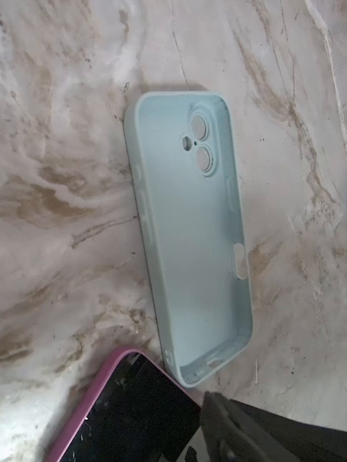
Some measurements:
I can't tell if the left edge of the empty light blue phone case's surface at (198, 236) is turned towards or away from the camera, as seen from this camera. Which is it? Towards the camera.
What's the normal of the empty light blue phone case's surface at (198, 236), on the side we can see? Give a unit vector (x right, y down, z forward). x=0.76, y=-0.04, z=-0.65
